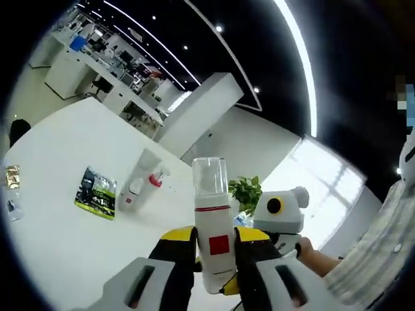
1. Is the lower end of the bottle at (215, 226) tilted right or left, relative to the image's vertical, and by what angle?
4 degrees right
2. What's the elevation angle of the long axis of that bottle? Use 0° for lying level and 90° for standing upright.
41 degrees
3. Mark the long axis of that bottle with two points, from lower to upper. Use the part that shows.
(219, 293) and (211, 157)
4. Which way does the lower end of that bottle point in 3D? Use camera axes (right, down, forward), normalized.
(0.05, 0.97, -0.22)
